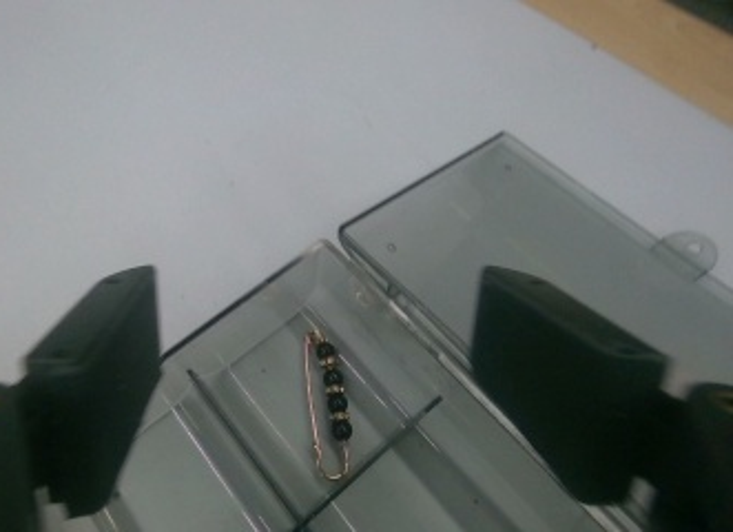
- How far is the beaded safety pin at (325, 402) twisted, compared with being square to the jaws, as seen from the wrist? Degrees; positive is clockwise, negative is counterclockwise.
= -6
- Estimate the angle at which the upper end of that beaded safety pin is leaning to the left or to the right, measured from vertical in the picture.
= 7° left.
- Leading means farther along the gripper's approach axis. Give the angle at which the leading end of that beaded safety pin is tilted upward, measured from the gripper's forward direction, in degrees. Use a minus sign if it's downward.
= 46
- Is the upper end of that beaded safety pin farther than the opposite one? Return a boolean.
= True
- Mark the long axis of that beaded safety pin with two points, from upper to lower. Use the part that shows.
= (316, 330) and (335, 480)
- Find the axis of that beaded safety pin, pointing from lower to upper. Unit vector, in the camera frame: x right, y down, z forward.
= x=-0.17, y=-0.89, z=0.42
